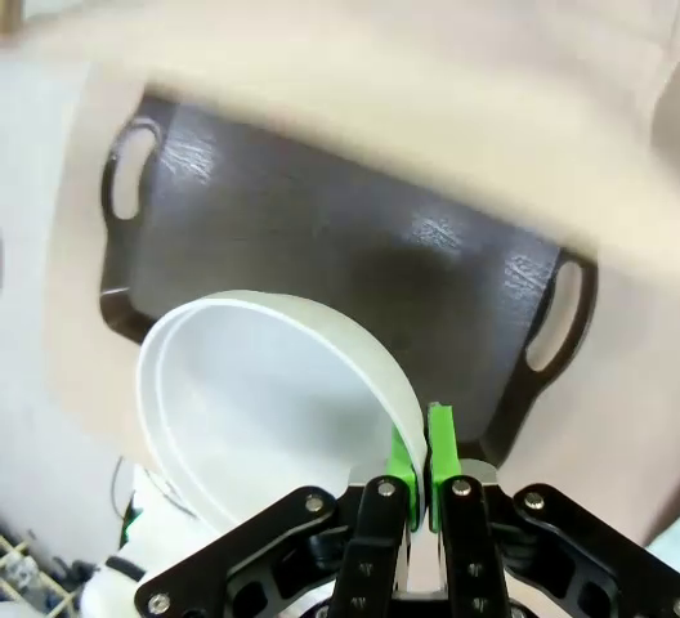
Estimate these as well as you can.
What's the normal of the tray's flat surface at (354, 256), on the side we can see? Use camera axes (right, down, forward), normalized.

[-0.29, 0.17, -0.94]

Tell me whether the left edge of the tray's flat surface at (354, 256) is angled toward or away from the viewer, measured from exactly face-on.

Away

